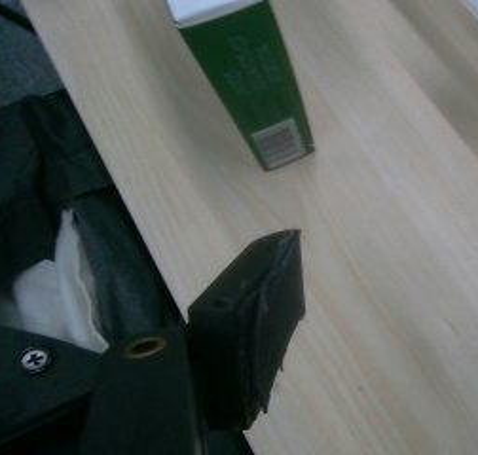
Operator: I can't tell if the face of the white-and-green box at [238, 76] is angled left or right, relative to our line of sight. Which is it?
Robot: Right.
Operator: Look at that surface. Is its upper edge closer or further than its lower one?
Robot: Closer.
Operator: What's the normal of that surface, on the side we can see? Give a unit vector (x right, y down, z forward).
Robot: x=0.35, y=0.85, z=-0.40
